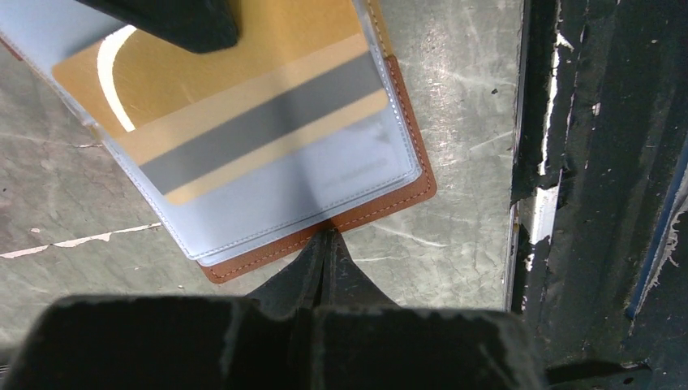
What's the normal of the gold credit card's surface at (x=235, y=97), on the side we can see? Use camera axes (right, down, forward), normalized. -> (0.15, 0.50, -0.85)
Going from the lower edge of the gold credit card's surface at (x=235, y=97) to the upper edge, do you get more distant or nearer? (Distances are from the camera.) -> nearer
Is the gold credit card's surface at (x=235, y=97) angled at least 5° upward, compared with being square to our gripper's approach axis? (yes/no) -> yes
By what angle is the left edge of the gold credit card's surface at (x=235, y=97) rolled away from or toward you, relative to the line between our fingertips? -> toward by 9°
